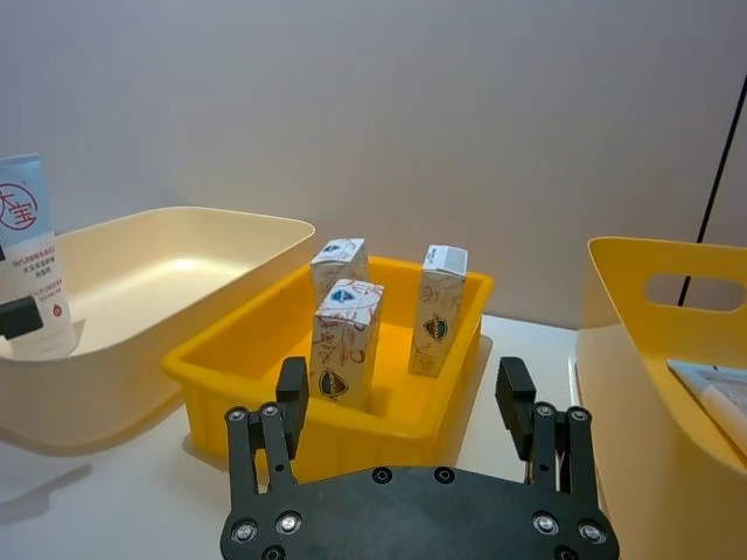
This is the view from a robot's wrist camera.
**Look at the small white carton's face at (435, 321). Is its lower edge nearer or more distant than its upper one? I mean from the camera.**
more distant

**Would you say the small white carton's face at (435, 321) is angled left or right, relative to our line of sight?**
left

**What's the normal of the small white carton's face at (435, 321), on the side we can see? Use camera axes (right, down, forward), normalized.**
(-0.29, 0.37, -0.88)

